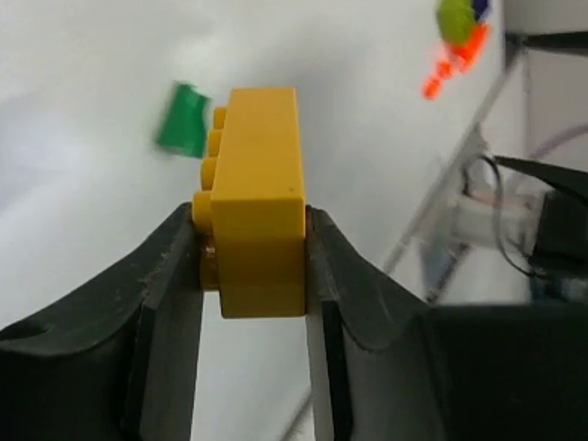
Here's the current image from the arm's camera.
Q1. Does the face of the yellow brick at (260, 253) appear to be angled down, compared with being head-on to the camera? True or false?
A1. true

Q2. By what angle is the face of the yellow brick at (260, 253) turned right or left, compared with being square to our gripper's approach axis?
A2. right by 2°

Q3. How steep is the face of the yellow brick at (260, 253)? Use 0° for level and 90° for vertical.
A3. 54°

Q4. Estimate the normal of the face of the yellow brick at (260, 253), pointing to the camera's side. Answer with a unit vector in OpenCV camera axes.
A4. (0.06, 0.54, -0.84)

